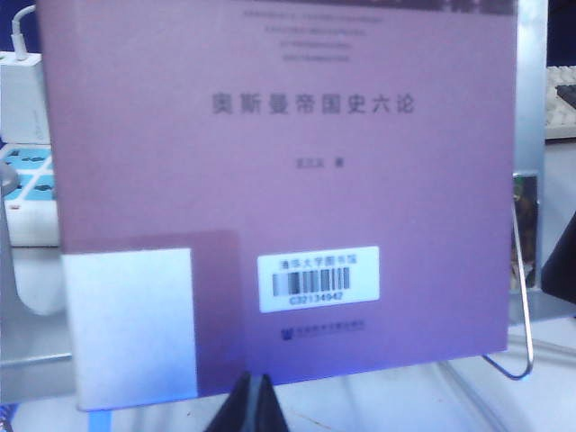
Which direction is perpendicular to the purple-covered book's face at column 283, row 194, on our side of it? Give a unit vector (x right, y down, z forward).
x=0.23, y=0.12, z=-0.97

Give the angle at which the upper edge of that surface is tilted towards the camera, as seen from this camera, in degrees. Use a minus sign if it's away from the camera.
4

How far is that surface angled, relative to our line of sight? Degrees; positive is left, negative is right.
-13

